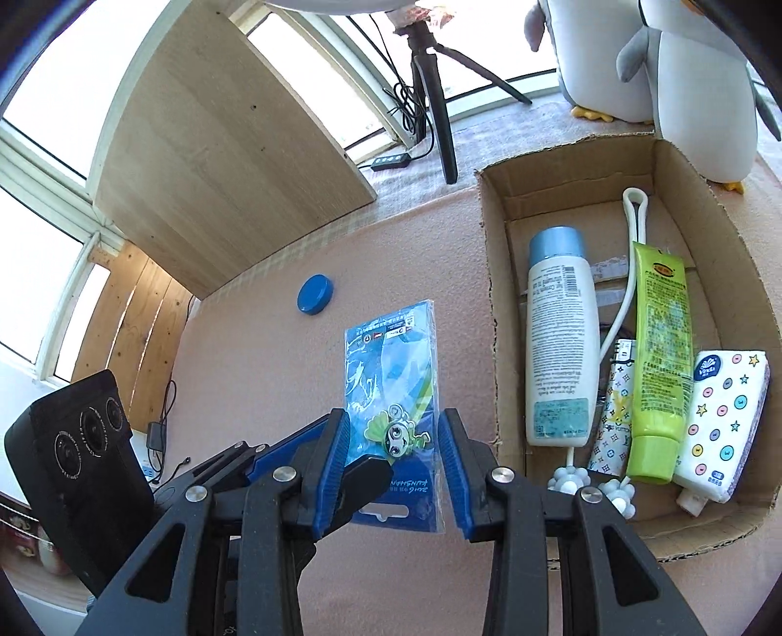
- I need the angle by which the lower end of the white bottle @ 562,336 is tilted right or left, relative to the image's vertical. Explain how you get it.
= Ends: lower 555,446; upper 553,227
Result: right by 1 degree
